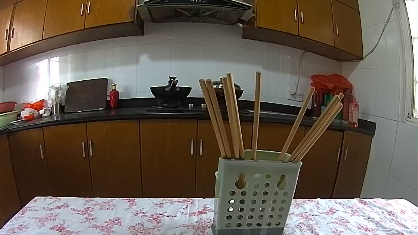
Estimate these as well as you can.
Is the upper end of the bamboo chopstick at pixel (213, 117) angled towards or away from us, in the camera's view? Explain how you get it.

Ends: upper (201, 78); lower (224, 157)
Axis, lower to upper (right, down, forward): [-0.25, -0.86, -0.44]
Result: towards

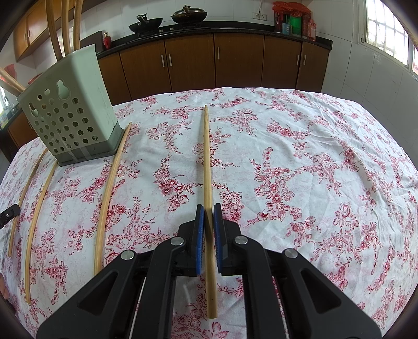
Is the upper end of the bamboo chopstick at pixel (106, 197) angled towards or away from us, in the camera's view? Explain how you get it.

Ends: upper (130, 122); lower (97, 275)
Axis, lower to upper (right, down, forward): [-0.15, -0.75, 0.65]
Result: away

